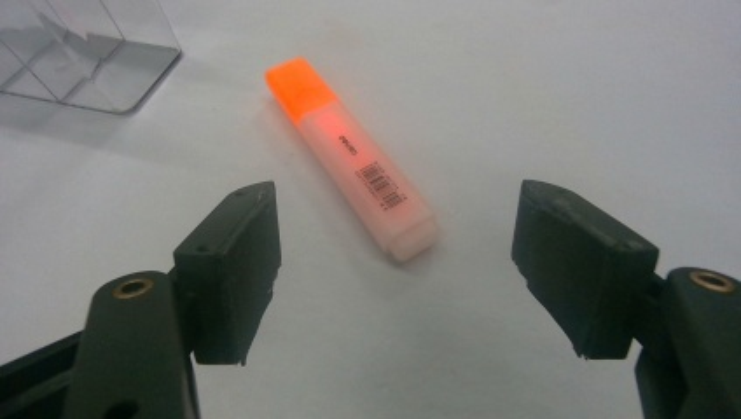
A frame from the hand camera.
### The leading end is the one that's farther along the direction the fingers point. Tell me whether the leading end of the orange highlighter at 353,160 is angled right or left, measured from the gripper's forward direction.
Left.

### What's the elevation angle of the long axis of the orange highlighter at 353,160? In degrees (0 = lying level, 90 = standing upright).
1°.

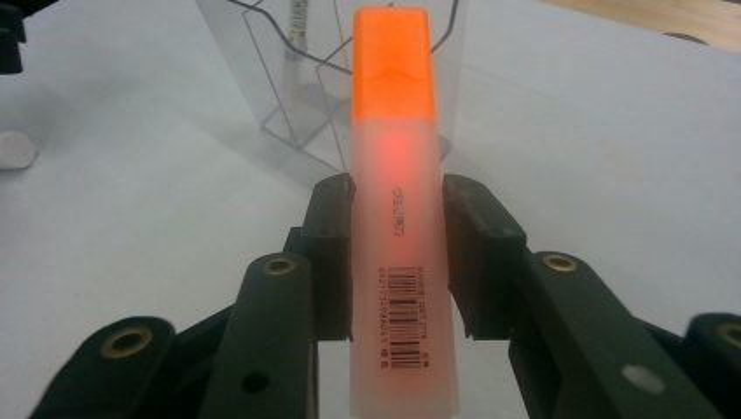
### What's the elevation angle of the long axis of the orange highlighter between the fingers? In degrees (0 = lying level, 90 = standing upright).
17°.

